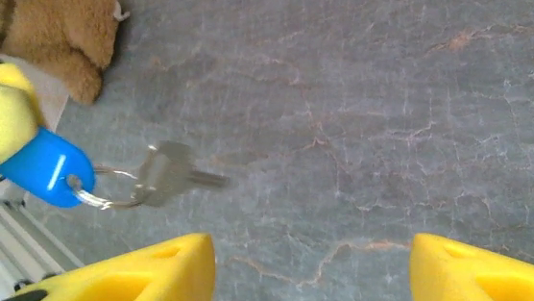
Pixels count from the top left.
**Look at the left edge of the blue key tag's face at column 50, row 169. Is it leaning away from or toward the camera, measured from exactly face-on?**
away from the camera

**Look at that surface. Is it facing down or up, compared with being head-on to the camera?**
down

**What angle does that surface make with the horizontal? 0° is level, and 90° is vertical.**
39 deg

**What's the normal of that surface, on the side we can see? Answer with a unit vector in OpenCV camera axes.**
(-0.13, 0.34, -0.93)

